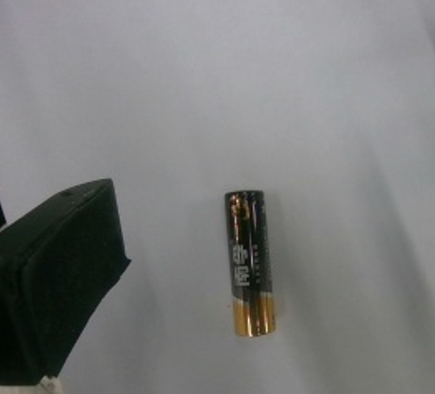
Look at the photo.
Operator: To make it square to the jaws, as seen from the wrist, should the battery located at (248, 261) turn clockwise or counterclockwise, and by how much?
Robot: Turn it 6 degrees CW
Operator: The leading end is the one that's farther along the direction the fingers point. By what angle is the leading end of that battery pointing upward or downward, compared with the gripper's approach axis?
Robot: 69 degrees up
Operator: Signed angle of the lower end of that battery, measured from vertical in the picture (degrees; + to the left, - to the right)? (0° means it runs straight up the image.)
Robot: -5
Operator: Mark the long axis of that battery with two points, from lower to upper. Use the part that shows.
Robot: (255, 336) and (242, 190)
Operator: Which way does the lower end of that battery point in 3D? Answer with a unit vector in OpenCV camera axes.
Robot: x=0.08, y=0.99, z=-0.06
